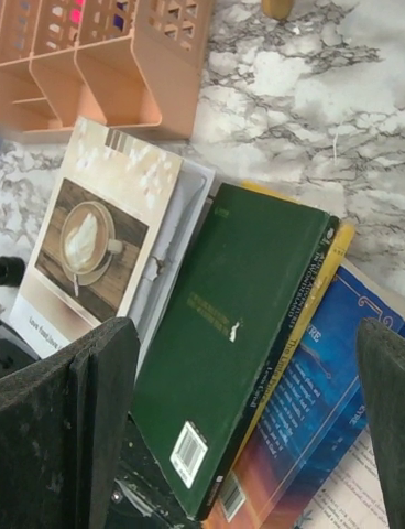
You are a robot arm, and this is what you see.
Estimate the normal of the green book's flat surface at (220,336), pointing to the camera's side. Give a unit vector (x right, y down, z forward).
[-0.82, -0.31, -0.49]
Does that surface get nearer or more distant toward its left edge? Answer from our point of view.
More distant.
